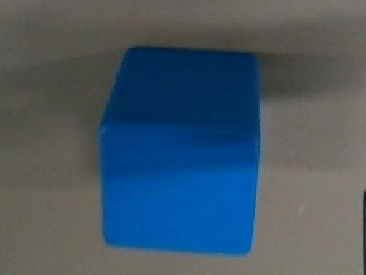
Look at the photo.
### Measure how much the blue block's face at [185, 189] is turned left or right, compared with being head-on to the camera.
10 degrees left

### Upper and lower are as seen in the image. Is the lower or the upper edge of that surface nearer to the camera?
upper

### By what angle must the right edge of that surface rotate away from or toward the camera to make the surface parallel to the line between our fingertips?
turn it 6 degrees away from the camera

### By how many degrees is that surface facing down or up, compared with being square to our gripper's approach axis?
13 degrees down

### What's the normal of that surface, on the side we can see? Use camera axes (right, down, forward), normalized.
[-0.14, 0.57, -0.81]

